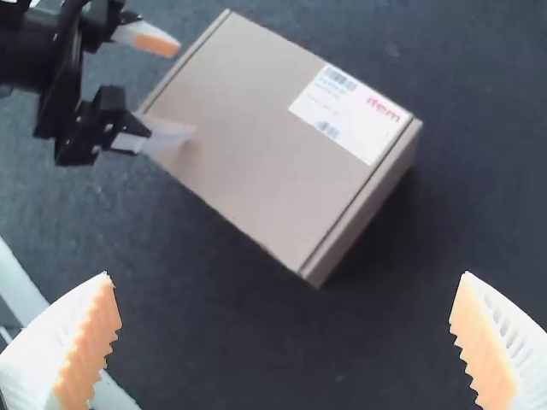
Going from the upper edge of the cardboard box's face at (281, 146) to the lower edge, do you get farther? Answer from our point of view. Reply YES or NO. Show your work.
Normal (right, down, forward): [-0.23, -0.22, -0.95]
Result: NO
